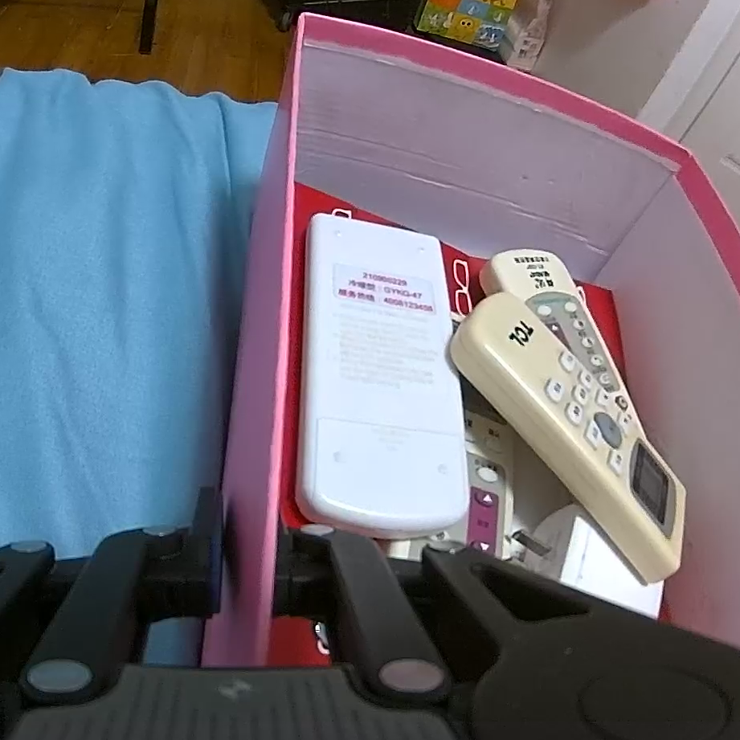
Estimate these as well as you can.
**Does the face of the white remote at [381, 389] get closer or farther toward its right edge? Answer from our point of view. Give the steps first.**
Normal (right, down, forward): (0.32, -0.50, -0.81)
Result: farther

